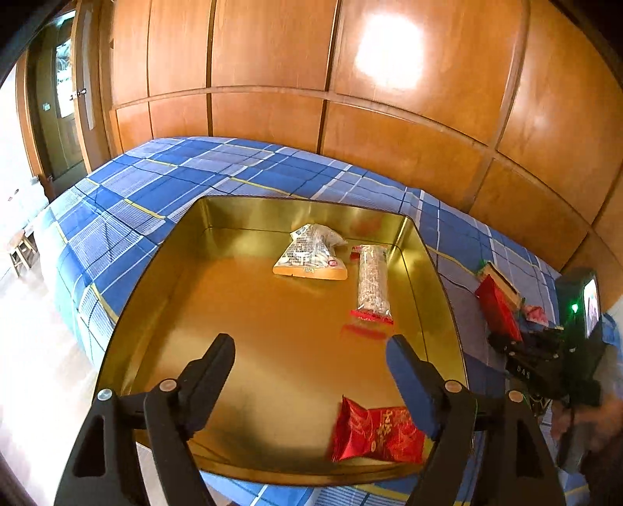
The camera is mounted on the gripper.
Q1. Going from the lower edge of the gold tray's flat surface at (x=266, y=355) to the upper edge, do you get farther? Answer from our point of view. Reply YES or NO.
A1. YES

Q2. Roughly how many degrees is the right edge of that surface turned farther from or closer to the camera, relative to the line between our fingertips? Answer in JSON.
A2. {"direction": "farther", "degrees": 5}

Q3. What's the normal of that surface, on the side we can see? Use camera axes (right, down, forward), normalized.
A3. x=0.10, y=-0.72, z=-0.68

